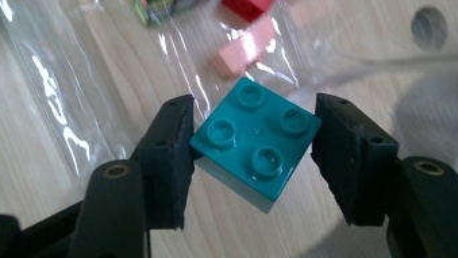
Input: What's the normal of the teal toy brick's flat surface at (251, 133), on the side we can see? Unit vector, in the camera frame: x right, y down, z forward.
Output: x=0.03, y=-0.37, z=-0.93
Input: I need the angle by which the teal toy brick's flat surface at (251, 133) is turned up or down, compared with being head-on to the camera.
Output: 21° up
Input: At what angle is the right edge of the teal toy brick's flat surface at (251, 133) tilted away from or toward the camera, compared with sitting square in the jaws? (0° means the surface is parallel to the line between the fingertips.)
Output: 2° away
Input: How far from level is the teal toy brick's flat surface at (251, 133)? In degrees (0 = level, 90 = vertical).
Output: 31°
